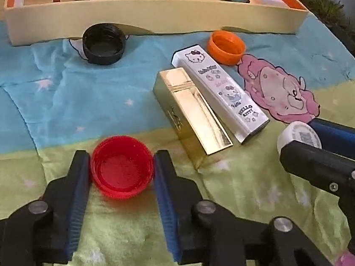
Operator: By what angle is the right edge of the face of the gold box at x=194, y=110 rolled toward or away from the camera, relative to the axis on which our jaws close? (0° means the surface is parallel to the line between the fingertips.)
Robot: 5 deg away
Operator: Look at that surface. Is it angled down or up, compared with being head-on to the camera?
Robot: up
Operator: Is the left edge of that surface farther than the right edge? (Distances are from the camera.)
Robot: no
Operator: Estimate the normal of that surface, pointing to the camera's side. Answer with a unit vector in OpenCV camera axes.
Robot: [0.27, -0.52, -0.81]
